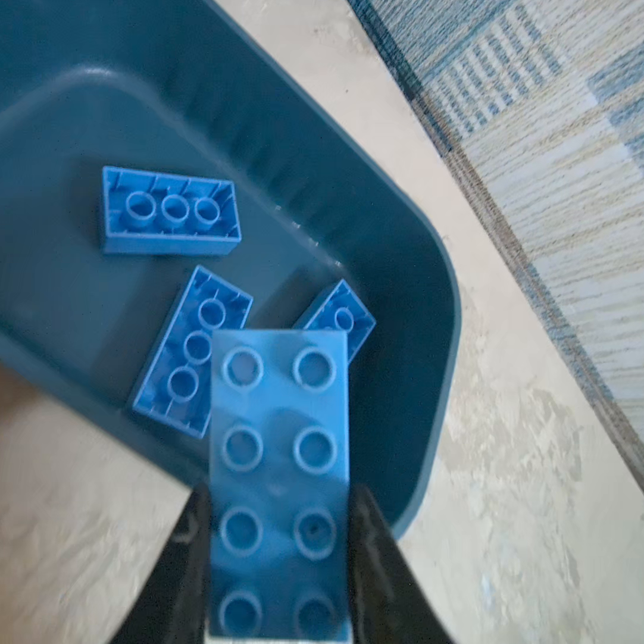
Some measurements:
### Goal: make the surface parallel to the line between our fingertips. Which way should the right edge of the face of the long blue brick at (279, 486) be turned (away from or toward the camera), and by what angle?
turn it 1° away from the camera

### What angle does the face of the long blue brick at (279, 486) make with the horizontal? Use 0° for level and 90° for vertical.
32°

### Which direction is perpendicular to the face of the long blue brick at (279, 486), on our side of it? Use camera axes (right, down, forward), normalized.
(0.10, -0.05, -0.99)

